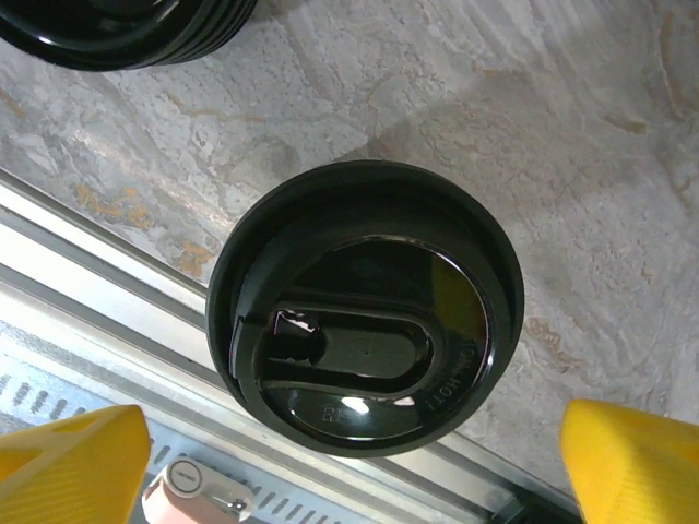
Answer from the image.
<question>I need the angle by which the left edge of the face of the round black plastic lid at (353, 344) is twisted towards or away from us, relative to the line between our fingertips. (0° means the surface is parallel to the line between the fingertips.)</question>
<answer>5 degrees towards</answer>
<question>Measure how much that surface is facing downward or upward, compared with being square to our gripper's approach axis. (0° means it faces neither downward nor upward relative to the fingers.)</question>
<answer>7 degrees up</answer>
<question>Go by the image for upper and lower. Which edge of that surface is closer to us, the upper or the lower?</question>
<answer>Upper</answer>
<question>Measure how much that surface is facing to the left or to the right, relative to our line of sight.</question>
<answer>6 degrees right</answer>
